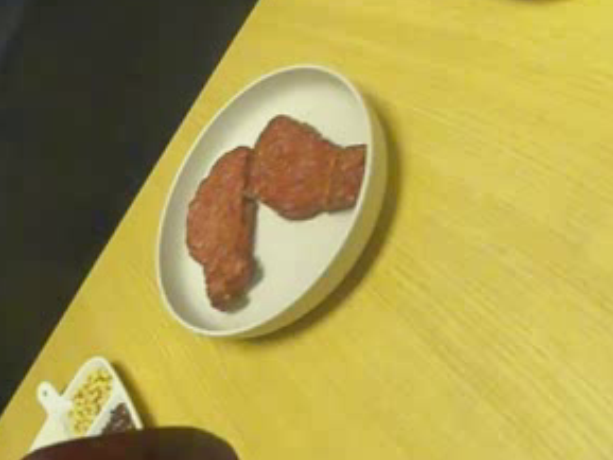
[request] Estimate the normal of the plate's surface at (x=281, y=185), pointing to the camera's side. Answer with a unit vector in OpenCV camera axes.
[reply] x=-0.66, y=-0.35, z=-0.66
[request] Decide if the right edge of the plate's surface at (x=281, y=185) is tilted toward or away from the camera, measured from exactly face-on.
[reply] Toward the camera
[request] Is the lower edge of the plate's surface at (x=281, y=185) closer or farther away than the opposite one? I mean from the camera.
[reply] Closer
